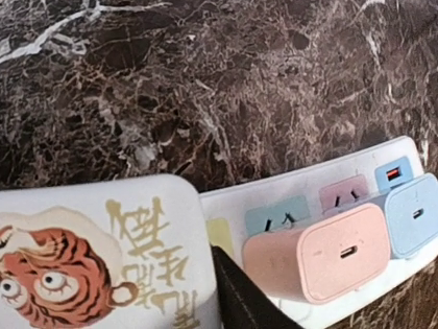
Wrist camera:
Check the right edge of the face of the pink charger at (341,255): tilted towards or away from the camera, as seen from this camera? Away.
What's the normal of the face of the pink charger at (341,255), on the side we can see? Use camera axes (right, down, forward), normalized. [0.33, -0.20, -0.92]
